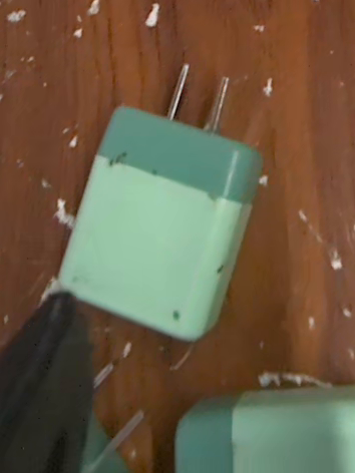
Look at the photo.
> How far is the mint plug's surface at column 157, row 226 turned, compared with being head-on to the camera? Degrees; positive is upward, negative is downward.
-1
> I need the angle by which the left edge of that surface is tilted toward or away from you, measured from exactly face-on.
Away from me by 15°
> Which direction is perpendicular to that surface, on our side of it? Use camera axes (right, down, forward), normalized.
x=-0.23, y=0.03, z=-0.97
